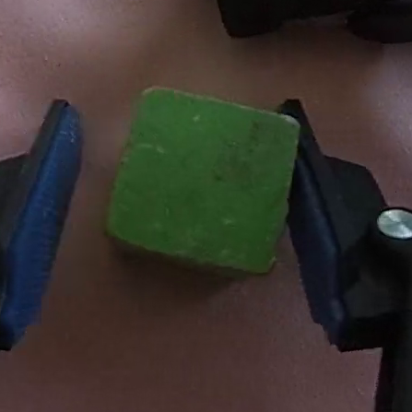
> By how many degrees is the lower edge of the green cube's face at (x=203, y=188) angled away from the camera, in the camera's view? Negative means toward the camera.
-6
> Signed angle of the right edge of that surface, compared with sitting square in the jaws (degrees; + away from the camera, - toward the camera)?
-1
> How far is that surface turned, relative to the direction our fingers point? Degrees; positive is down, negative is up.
-43
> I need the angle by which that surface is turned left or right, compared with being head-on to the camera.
right by 2°
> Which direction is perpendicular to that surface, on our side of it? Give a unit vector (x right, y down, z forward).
[0.04, -0.08, -1.00]
